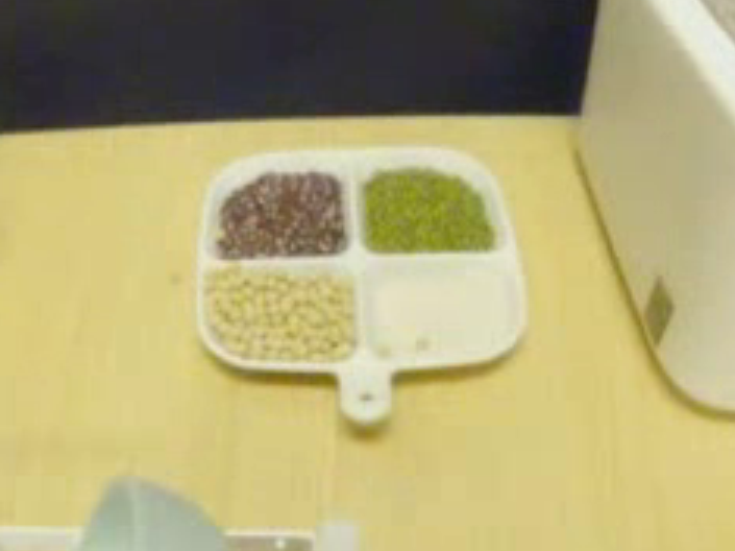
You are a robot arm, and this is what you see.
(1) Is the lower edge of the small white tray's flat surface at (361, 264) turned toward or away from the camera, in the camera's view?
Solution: toward the camera
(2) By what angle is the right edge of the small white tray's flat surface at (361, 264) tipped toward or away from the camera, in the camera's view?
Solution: away from the camera by 1°
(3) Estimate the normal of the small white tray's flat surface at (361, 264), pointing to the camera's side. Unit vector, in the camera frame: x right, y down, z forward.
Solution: [0.02, -0.69, -0.72]
